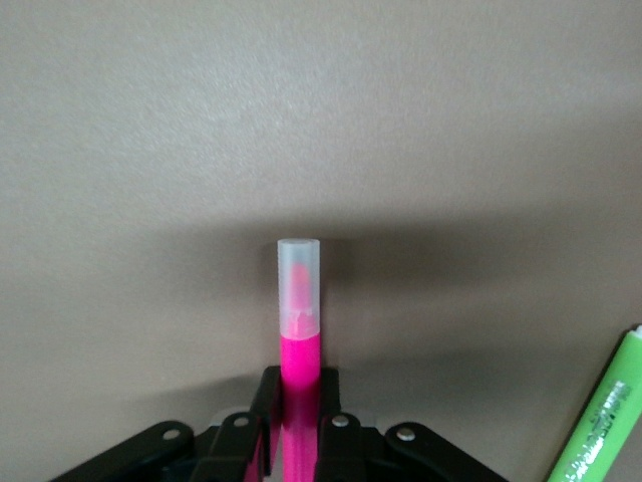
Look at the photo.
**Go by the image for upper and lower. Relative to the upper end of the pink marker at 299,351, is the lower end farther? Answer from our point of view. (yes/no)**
Yes.

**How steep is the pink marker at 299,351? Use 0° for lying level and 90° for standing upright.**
0 degrees.

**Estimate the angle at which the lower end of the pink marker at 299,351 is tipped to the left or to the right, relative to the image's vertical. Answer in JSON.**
{"direction": "right", "degrees": 1}

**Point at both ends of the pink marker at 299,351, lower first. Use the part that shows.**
301,481 and 298,239

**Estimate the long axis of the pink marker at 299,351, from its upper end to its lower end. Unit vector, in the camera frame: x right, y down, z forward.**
x=0.00, y=0.99, z=0.16

